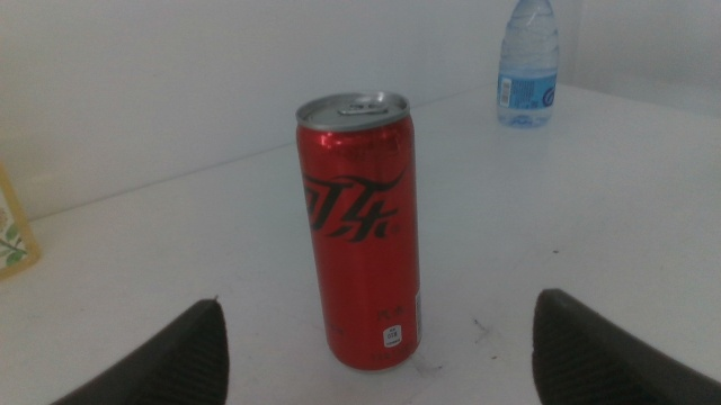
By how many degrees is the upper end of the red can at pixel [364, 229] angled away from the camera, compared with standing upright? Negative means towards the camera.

-1

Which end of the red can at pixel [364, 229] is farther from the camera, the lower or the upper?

the lower end

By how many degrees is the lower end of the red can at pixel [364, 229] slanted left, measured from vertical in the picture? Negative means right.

-6

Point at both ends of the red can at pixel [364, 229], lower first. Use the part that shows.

[380, 369] and [349, 93]

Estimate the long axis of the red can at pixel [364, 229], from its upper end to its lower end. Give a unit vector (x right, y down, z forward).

x=0.10, y=0.87, z=0.49

